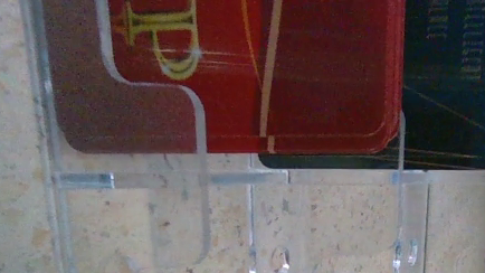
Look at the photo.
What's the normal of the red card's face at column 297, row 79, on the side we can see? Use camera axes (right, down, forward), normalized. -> (-0.24, -0.06, -0.97)
